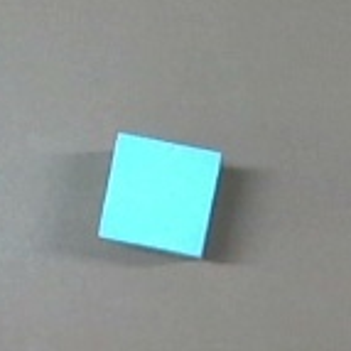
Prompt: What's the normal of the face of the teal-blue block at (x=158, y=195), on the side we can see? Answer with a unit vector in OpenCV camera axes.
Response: [-0.03, -0.12, -0.99]

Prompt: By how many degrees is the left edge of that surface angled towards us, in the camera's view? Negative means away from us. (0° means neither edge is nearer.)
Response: -3

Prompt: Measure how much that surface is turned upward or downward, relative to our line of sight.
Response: Up by 6 degrees

